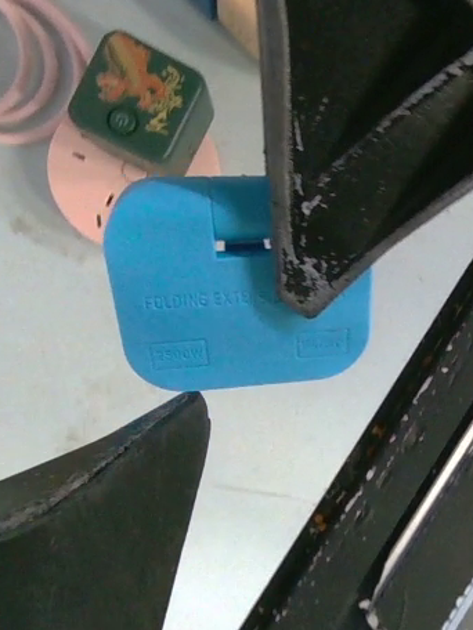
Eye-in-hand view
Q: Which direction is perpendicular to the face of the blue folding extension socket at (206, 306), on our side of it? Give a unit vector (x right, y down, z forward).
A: x=0.00, y=0.45, z=-0.89
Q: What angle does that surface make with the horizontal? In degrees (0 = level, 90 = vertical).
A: 24°
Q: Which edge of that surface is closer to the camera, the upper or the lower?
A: the upper edge
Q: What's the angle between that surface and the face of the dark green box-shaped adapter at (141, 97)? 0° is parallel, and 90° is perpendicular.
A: 25°
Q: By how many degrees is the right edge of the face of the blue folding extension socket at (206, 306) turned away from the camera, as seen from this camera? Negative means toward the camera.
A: -2
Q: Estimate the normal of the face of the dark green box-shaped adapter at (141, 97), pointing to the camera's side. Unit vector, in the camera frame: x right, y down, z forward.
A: x=-0.06, y=0.03, z=-1.00
